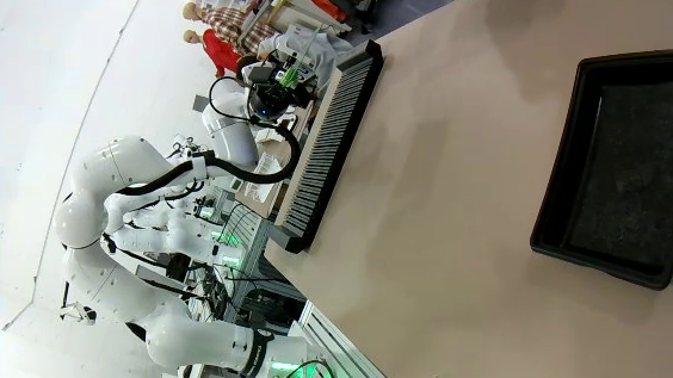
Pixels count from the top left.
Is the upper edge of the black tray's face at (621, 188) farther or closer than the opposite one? farther
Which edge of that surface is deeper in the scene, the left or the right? the left edge
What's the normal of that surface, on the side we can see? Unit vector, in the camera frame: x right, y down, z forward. [-0.86, -0.38, -0.33]
